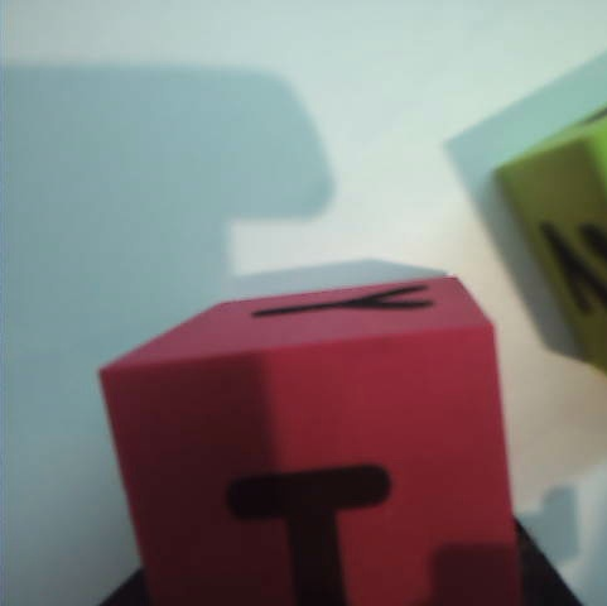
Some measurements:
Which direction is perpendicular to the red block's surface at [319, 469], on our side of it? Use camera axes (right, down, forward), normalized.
[-0.14, 0.16, -0.98]
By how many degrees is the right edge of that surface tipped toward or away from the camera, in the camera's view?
Toward by 6°
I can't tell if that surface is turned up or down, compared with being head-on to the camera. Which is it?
Down
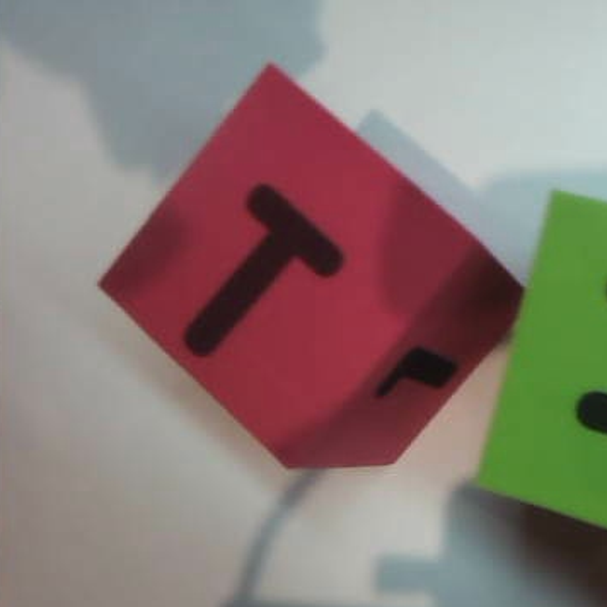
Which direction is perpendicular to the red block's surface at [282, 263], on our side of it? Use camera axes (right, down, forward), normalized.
[-0.45, -0.18, -0.88]
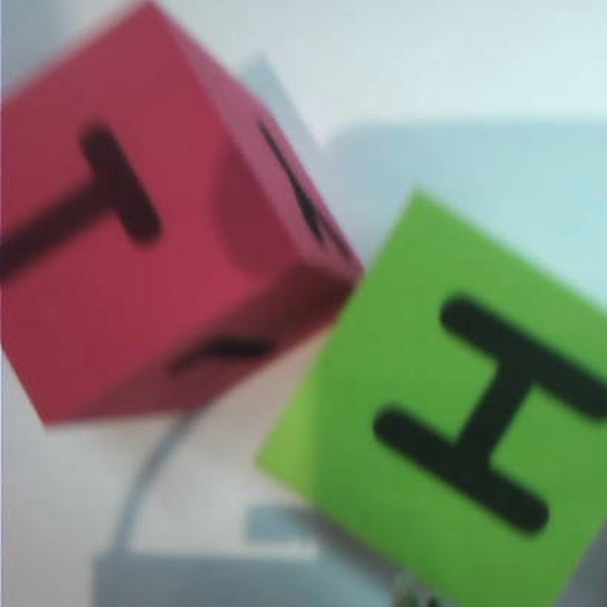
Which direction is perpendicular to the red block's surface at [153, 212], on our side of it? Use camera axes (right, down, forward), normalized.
[-0.32, -0.07, -0.94]
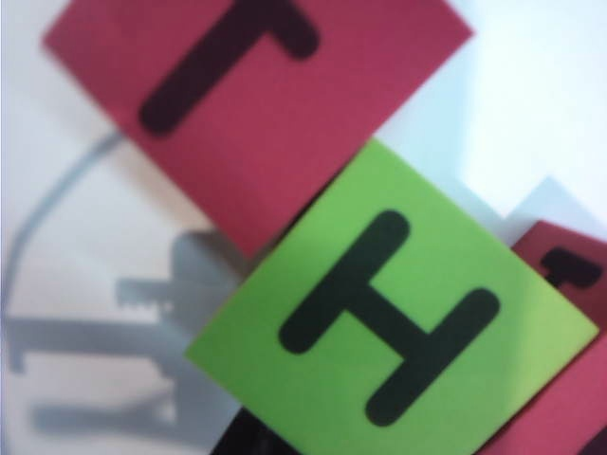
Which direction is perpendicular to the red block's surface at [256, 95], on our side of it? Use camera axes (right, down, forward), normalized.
[-0.08, 0.16, -0.98]
